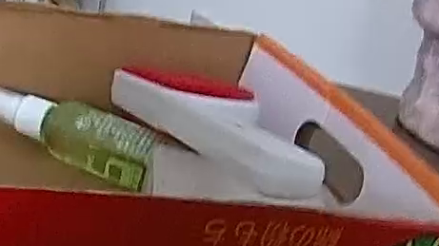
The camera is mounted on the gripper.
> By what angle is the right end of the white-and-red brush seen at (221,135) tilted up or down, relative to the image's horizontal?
down by 26°
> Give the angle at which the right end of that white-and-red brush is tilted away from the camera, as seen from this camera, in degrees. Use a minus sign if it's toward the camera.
-66
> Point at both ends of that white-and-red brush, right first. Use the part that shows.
(328,191) and (110,85)
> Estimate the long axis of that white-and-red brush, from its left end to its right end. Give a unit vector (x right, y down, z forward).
x=0.41, y=0.17, z=-0.89
